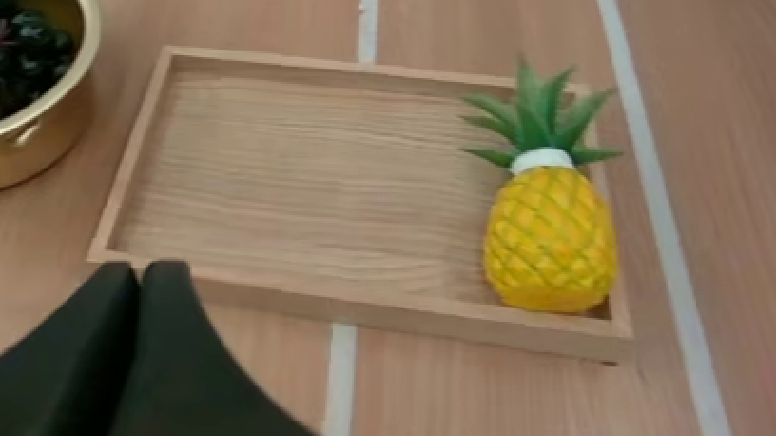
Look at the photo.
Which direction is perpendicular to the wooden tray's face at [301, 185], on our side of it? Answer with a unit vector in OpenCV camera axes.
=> x=0.10, y=-0.53, z=-0.84
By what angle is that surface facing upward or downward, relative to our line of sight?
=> Up by 35 deg.
